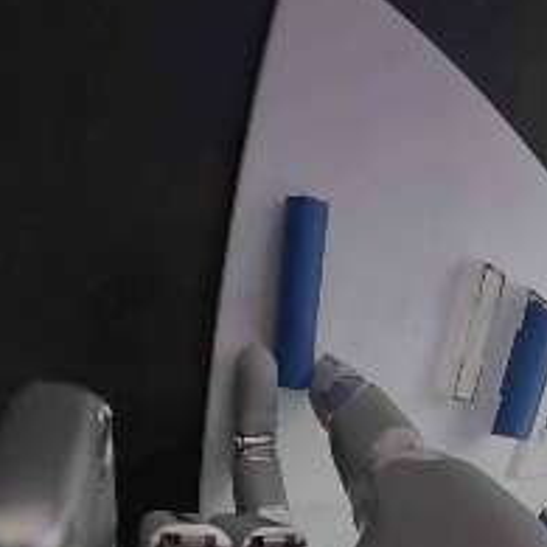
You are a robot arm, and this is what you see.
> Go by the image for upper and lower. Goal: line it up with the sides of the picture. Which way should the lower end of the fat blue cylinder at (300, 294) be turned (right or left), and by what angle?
turn it right by 5 degrees
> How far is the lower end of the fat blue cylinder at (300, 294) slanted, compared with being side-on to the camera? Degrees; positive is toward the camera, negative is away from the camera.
-4
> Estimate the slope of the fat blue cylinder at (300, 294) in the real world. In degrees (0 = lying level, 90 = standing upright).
1 degree
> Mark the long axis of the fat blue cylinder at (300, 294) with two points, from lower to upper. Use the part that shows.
(291, 388) and (309, 197)
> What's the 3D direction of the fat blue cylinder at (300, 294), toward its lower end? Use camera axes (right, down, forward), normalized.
[-0.10, 1.00, 0.02]
